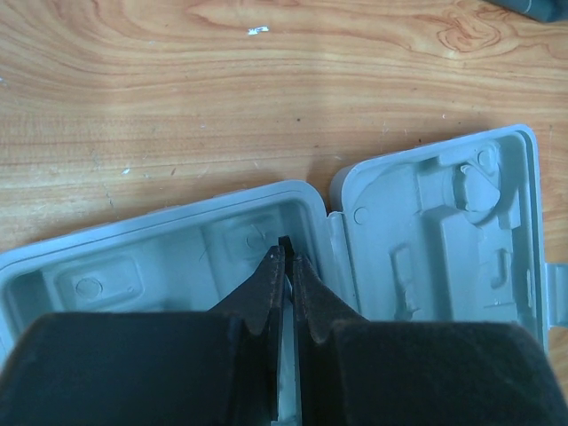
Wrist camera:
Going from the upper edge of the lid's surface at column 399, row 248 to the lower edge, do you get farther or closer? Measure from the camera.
Farther
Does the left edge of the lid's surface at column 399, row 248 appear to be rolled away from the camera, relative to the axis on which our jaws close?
No
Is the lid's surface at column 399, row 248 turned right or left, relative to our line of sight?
Right
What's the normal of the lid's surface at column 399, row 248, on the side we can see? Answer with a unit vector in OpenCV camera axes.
x=0.24, y=0.09, z=-0.97
